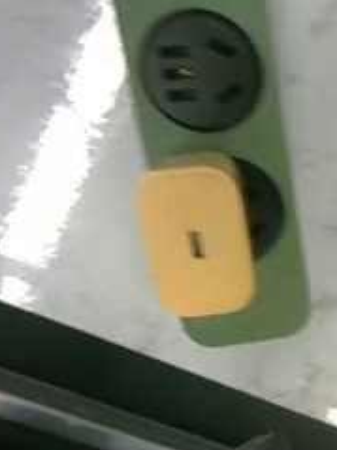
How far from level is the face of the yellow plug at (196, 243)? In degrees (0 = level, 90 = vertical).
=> 1°.
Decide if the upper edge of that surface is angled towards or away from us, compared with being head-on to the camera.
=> Towards.
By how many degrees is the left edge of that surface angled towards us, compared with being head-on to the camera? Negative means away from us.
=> -2
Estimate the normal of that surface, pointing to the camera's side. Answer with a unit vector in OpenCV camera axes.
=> x=-0.07, y=0.19, z=-0.98
